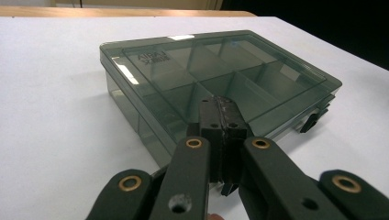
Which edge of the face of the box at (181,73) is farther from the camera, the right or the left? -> Right.
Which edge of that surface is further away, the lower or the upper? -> Upper.
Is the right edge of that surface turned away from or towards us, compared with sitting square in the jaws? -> Away.
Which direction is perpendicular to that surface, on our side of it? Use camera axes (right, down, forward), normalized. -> [0.23, -0.75, -0.62]
